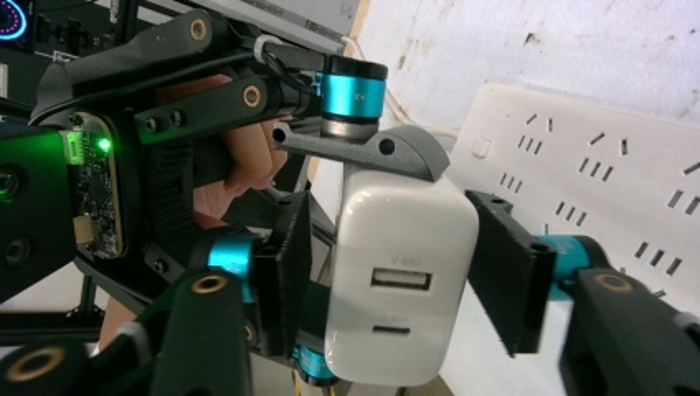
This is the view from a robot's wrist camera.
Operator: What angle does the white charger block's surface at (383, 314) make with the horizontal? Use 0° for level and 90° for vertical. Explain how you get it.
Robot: Normal (right, down, forward): (-0.08, 0.30, -0.95)
Up: (-0.87, -0.16, -0.48)
Result: 62 degrees
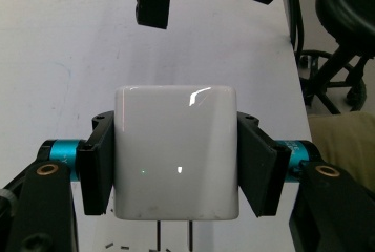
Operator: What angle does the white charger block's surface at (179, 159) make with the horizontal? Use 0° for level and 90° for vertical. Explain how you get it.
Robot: Normal (right, down, forward): (0.14, 0.01, -0.99)
Up: (0.03, -0.40, -0.91)
Result: 25 degrees
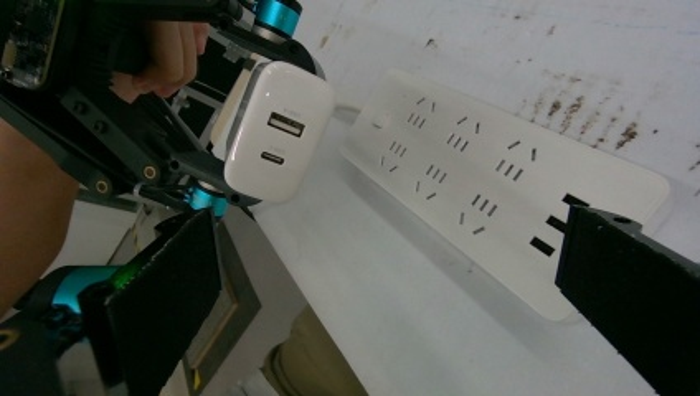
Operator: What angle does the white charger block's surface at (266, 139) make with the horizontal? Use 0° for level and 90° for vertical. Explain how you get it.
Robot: Normal (right, down, forward): (0.20, 0.30, -0.93)
Up: (-0.66, -0.27, -0.70)
Result: 64 degrees
